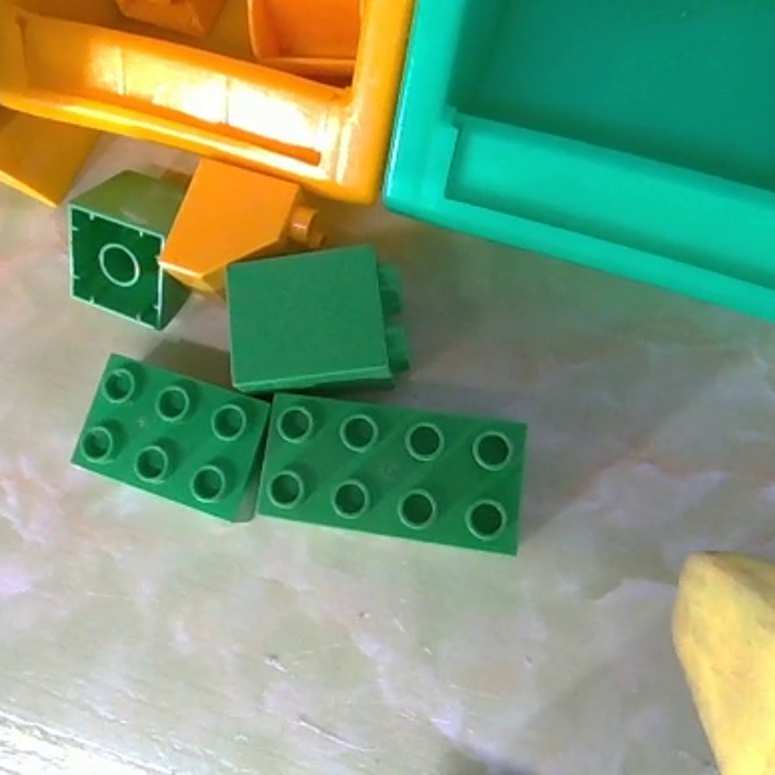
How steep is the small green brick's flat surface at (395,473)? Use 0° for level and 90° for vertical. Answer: 2°.
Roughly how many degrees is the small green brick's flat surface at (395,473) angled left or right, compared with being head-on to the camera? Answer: Left by 4°.
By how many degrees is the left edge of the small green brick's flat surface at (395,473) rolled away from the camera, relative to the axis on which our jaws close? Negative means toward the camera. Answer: 9
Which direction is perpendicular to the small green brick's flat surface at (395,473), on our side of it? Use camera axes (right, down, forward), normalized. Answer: (-0.07, -0.17, -0.98)
